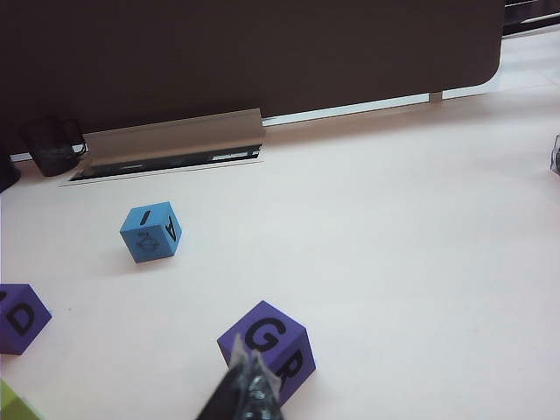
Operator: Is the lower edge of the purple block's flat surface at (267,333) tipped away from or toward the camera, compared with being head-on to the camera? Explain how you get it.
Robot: Normal (right, down, forward): [-0.20, -0.82, -0.54]
Result: toward
